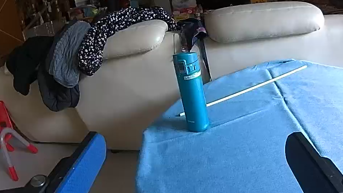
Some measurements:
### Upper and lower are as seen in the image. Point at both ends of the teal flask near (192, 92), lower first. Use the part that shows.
(199, 132) and (184, 51)

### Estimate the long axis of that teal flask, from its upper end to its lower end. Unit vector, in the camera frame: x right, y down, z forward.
x=0.20, y=0.86, z=0.47

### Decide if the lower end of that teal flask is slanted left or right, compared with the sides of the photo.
right

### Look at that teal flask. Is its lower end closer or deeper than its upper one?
deeper

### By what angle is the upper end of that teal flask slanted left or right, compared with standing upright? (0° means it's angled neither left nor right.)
1 deg right

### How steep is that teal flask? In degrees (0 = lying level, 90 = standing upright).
89 deg

